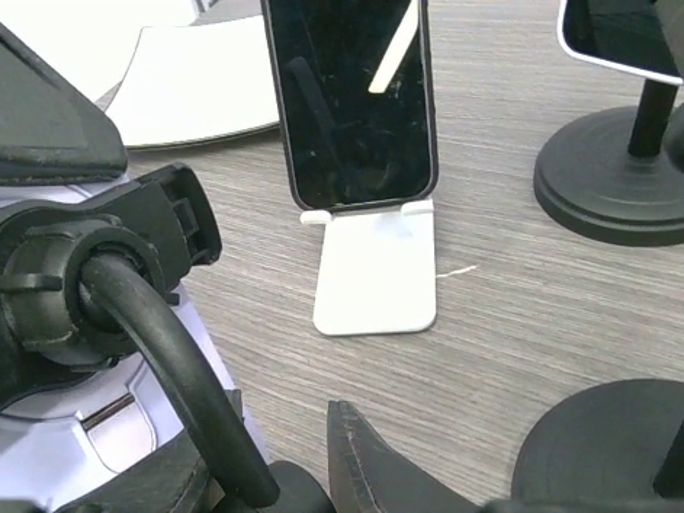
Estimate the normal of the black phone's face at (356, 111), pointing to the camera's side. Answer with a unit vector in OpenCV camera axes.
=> (-0.18, 0.24, -0.96)
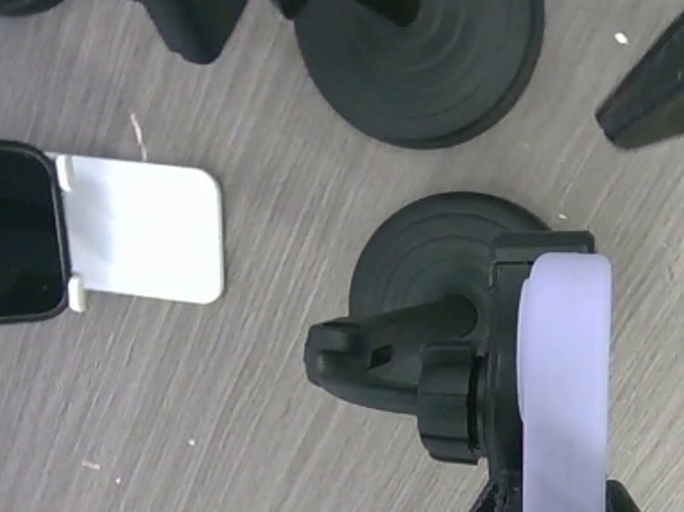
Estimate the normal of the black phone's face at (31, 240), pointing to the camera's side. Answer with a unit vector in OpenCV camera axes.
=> (0.55, 0.14, -0.82)
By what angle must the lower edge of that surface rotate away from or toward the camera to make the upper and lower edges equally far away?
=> turn it toward the camera by 8 degrees
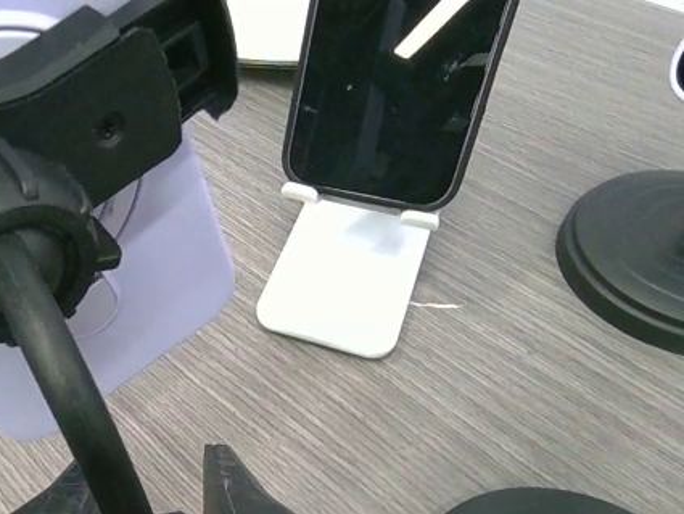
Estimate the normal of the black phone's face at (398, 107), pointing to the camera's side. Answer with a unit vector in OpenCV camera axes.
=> (-0.18, 0.20, -0.96)
